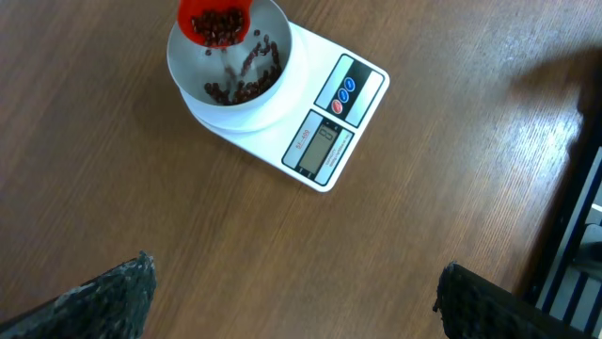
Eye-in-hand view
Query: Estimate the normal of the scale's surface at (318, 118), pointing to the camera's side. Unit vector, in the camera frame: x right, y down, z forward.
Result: (0.02, -0.09, -1.00)
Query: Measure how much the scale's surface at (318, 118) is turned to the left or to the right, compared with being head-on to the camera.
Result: Right by 4 deg.
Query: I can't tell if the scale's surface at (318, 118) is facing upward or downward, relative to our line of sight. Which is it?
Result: Up.
